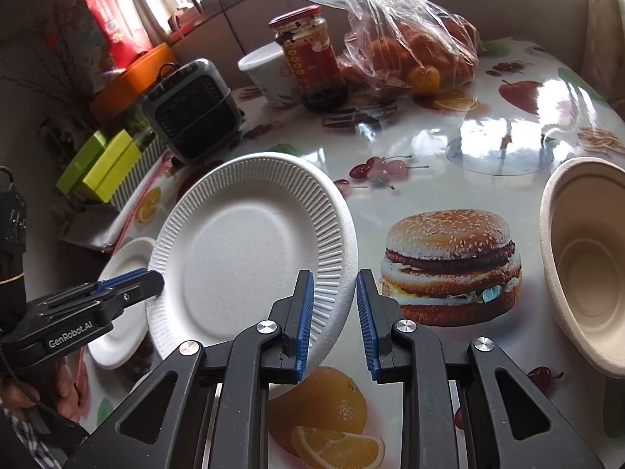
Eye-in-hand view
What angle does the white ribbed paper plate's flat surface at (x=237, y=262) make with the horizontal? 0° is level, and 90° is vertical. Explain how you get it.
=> Normal (right, down, forward): x=-0.35, y=-0.41, z=-0.85
Up: x=-0.36, y=-0.52, z=-0.77
Result: 8 degrees
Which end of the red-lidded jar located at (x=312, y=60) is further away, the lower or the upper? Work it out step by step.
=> Ends: upper (x=293, y=11); lower (x=331, y=110)
Axis, lower to upper (right, down, forward): x=-0.35, y=-0.53, z=-0.77
Result: Lower
